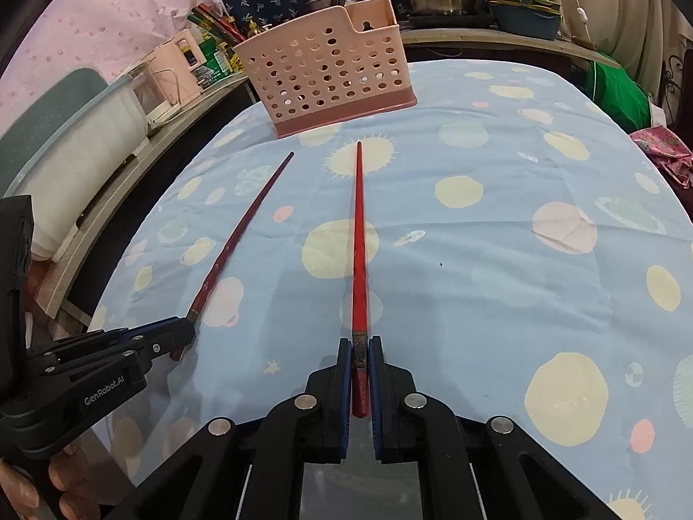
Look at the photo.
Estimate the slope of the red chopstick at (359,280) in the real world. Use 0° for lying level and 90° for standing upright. 5 degrees
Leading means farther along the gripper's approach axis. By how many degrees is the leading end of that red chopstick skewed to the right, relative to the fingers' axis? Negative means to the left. -1
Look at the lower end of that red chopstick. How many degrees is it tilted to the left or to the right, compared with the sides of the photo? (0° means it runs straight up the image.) 0 degrees
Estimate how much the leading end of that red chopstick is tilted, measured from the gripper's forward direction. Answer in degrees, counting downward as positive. -36
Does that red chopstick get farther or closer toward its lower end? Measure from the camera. Closer
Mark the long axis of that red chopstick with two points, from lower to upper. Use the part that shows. (360,418) and (358,141)
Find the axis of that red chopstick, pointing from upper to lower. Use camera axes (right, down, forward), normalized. x=-0.03, y=0.74, z=-0.68
